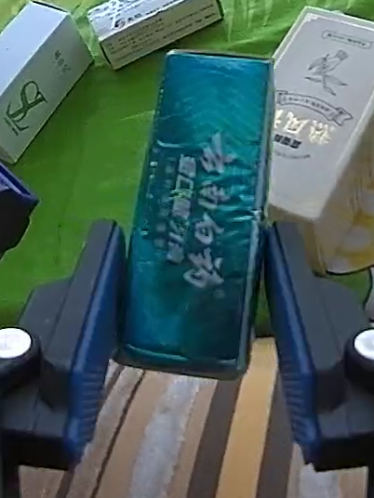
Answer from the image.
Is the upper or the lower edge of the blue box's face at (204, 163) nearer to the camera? the lower edge
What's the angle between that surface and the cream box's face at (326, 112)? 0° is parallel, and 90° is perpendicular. 17 degrees
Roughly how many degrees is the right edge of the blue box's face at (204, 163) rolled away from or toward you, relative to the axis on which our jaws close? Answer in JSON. {"direction": "toward", "degrees": 3}
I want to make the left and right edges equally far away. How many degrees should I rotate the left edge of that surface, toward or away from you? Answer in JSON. {"turn": "toward", "degrees": 3}
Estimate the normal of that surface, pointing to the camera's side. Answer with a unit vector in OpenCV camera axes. [-0.07, -0.22, -0.97]
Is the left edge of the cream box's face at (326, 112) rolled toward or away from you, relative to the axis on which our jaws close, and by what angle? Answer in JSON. {"direction": "away", "degrees": 16}
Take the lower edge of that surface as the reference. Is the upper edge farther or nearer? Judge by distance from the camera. farther
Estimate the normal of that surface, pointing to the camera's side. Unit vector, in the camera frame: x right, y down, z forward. [-0.29, -0.39, -0.87]
